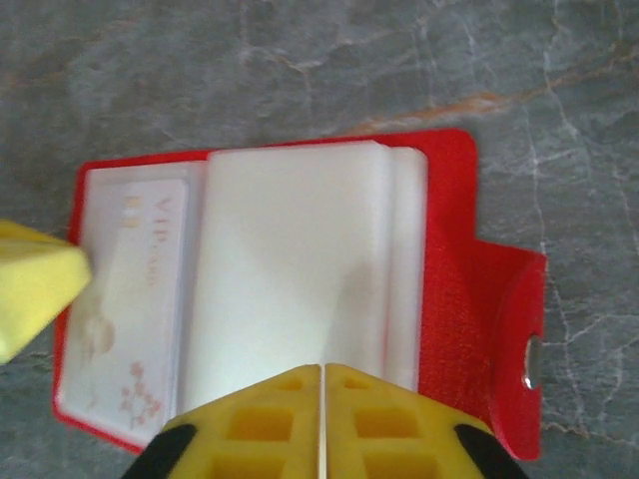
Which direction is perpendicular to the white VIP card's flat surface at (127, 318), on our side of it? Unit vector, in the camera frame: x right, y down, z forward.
[-0.45, -0.10, -0.89]
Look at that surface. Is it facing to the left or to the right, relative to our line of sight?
to the left
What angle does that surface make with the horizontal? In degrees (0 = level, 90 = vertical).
2 degrees
